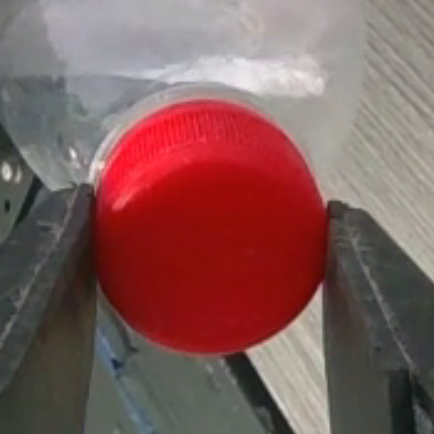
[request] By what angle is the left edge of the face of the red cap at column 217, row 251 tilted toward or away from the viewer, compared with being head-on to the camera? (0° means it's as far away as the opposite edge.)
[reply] 2° toward
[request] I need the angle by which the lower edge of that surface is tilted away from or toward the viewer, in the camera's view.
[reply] 24° away
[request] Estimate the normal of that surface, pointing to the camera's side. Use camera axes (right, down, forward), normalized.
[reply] (0.03, 0.38, -0.92)
